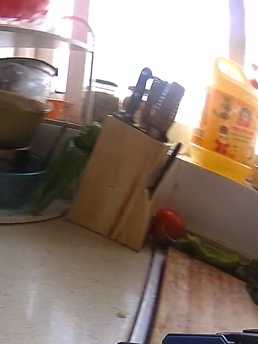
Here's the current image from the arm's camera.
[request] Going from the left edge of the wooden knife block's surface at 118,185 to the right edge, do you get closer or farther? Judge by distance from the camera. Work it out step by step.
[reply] Normal (right, down, forward): (-0.30, 0.12, -0.95)
Result: closer
